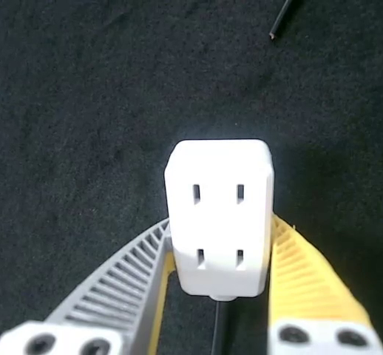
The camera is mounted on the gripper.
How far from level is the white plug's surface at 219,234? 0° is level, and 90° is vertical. 26°
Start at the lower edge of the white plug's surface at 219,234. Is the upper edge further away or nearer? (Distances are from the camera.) nearer
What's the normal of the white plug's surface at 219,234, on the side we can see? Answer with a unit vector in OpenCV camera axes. (-0.16, 0.44, -0.88)
